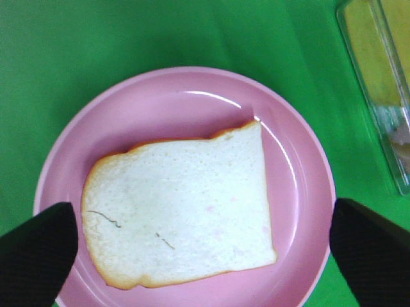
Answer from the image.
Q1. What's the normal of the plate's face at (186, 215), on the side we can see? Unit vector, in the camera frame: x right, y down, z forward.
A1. x=0.16, y=0.11, z=-0.98

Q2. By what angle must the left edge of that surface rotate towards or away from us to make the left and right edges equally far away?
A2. turn it 6° away from us

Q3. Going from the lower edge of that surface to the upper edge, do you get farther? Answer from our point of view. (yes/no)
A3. no

